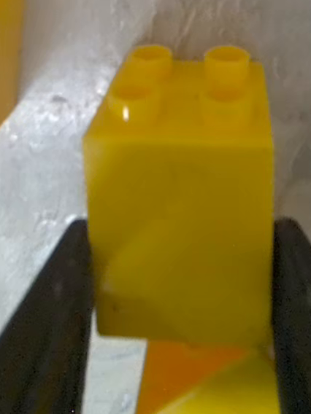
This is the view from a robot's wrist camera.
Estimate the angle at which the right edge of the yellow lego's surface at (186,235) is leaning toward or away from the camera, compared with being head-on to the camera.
toward by 7°
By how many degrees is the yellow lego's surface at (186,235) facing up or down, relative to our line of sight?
down by 36°
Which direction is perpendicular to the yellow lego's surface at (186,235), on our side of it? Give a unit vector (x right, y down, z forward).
(-0.15, 0.55, -0.82)
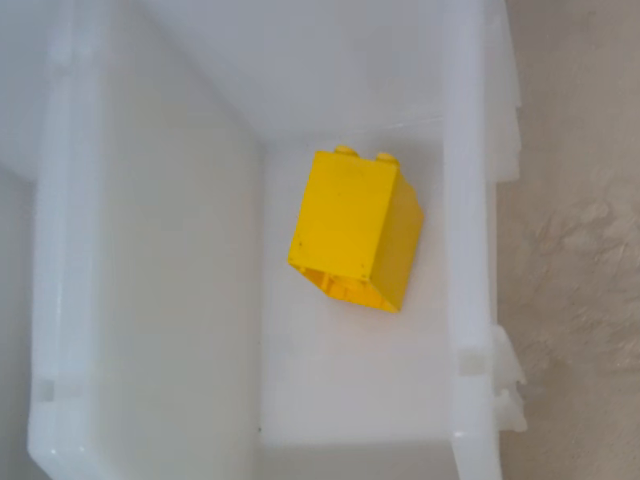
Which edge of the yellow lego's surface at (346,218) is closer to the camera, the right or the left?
right
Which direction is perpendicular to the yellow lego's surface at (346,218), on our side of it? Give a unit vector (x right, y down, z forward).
(-0.42, -0.40, -0.81)
